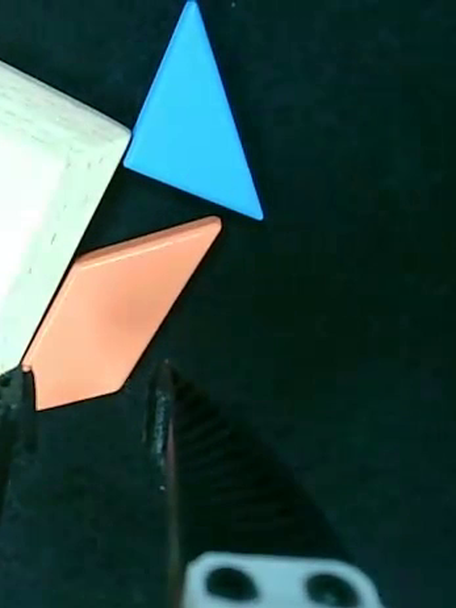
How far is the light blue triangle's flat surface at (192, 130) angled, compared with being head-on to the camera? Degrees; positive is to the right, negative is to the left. 8
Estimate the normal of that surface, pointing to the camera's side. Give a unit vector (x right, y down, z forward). [0.18, 0.40, -0.90]
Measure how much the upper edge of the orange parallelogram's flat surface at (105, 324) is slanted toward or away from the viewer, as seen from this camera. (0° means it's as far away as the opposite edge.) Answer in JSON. {"direction": "toward", "degrees": 27}
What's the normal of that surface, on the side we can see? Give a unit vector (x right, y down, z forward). [0.20, 0.43, -0.88]
